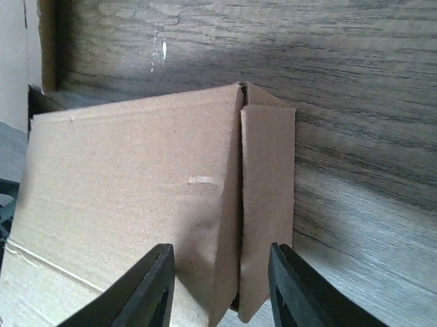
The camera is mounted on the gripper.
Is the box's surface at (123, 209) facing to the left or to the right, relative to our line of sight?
left

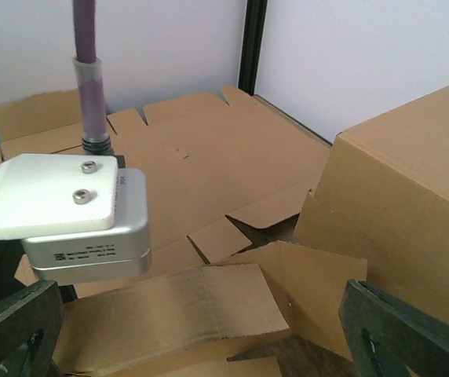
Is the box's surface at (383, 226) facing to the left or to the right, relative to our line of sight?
left

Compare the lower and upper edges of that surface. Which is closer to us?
upper

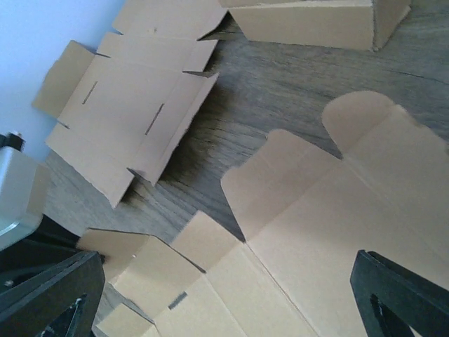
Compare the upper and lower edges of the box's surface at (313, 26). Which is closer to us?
upper

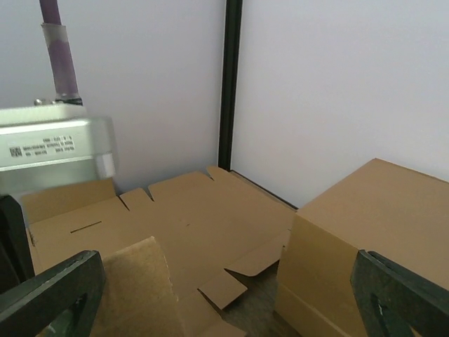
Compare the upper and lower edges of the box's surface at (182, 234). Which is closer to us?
lower

